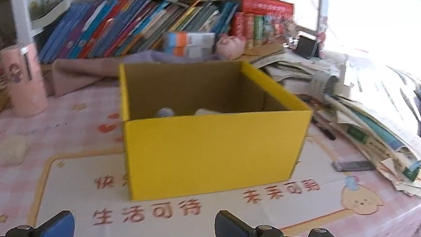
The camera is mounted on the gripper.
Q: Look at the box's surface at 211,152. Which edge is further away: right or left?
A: The right edge.
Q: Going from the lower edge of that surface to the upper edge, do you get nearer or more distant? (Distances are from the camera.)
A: Nearer.
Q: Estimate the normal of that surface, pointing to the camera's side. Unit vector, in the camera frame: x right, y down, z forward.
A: x=0.32, y=0.49, z=-0.81
